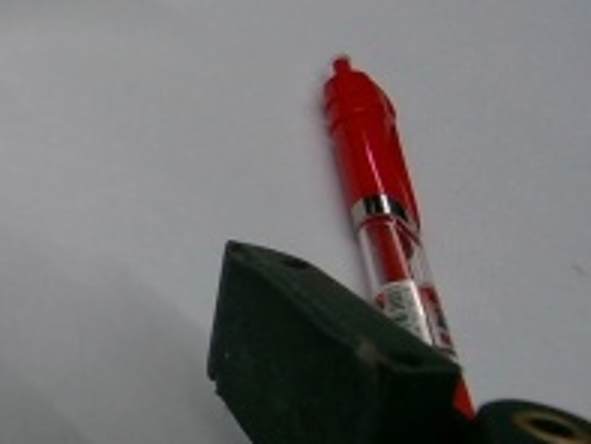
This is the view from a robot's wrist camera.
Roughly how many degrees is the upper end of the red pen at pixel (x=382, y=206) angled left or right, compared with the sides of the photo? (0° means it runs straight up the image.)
15° left
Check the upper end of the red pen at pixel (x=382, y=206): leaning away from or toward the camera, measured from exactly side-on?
away
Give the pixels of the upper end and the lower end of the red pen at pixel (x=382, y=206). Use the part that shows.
(x=341, y=57) and (x=424, y=361)
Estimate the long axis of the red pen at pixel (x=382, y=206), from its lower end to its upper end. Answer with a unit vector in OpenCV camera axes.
(-0.12, -0.79, 0.59)
